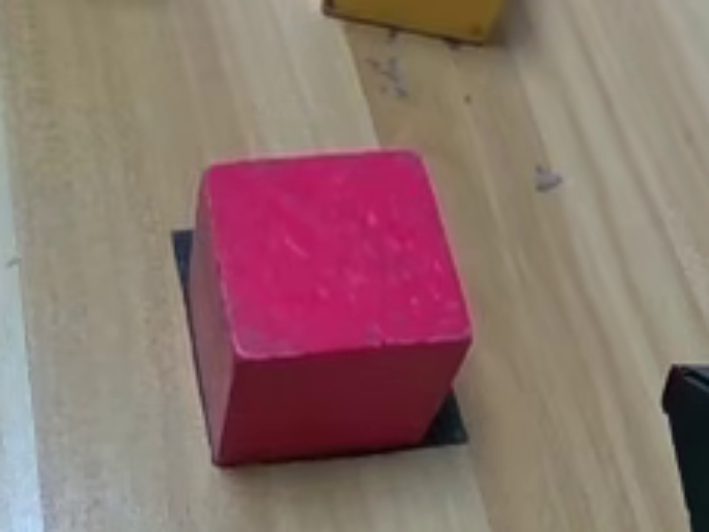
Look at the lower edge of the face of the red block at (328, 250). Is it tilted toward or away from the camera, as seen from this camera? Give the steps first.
Normal (right, down, forward): (0.16, -0.56, -0.81)
Result: Toward
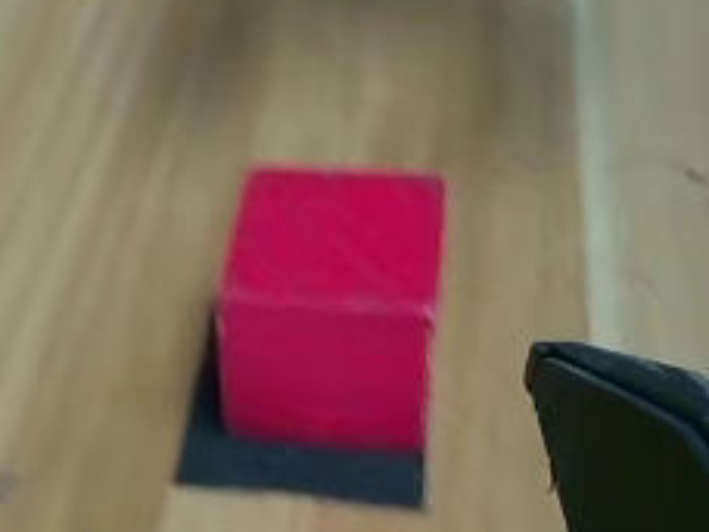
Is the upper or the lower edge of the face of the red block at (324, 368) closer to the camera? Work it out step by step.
Normal (right, down, forward): (-0.08, 0.66, -0.75)
Result: Upper
